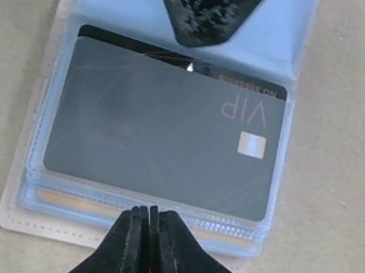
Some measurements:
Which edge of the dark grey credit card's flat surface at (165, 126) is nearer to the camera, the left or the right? The left edge.
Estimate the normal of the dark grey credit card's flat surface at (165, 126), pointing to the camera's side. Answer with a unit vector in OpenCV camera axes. x=0.34, y=-0.07, z=-0.94
